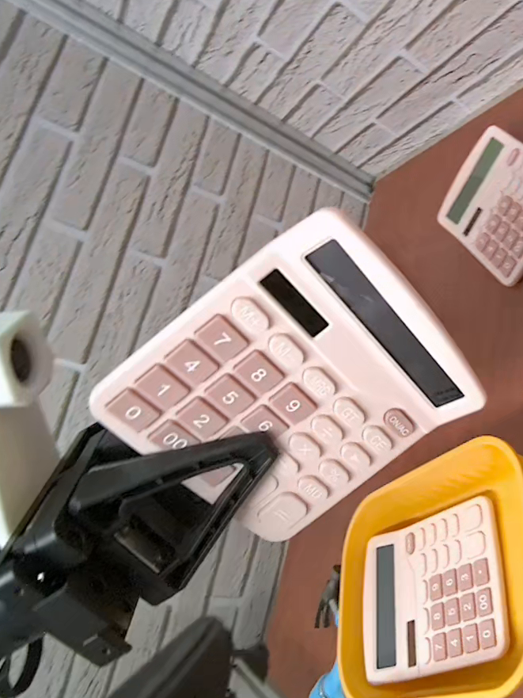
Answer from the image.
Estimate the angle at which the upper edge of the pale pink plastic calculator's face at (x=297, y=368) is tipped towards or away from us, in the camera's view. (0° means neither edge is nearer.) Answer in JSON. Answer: {"direction": "towards", "degrees": 28}
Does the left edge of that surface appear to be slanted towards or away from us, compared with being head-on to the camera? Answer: away
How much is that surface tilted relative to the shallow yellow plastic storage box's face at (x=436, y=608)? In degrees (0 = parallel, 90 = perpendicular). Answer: 62 degrees
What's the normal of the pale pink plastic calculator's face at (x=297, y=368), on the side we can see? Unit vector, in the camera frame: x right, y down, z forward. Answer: (-0.25, 0.43, -0.87)
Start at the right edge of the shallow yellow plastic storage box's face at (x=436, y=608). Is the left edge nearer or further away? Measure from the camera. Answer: further away
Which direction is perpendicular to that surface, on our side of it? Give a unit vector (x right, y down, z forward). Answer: (-0.79, -0.36, -0.49)
